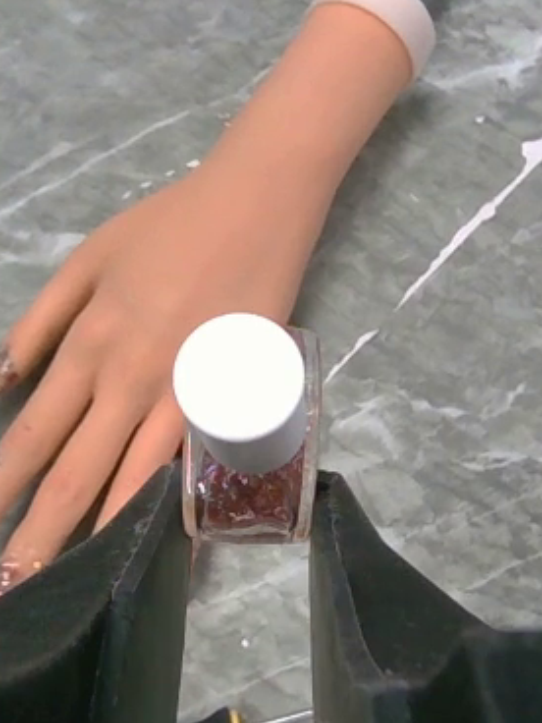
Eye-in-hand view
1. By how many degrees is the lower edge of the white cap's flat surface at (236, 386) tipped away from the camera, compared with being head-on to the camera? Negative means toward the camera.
-12
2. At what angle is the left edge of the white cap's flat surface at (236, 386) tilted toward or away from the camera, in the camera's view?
Away from the camera by 3 deg
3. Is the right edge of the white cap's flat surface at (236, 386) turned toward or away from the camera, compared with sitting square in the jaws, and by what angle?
0 deg
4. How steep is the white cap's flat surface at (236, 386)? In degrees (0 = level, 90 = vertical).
6 deg
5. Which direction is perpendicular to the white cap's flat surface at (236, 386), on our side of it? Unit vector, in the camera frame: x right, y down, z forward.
x=-0.02, y=-0.24, z=-0.97
